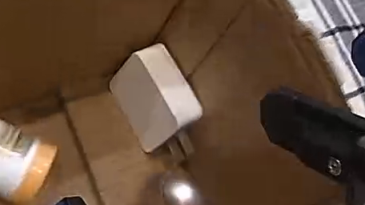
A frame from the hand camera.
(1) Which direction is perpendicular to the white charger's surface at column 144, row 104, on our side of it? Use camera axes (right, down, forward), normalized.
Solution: (-0.68, 0.32, -0.66)
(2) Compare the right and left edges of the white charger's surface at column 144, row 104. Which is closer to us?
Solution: right
